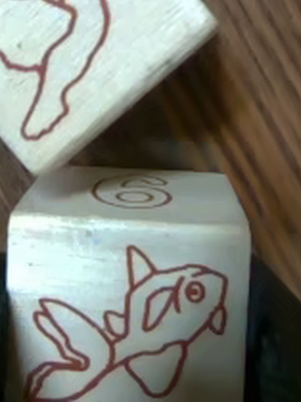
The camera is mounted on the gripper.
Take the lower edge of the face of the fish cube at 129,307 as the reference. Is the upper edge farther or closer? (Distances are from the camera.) closer
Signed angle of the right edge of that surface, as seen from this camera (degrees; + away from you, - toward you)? -6
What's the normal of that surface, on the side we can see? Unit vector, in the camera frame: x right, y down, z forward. [-0.06, 0.21, -0.98]
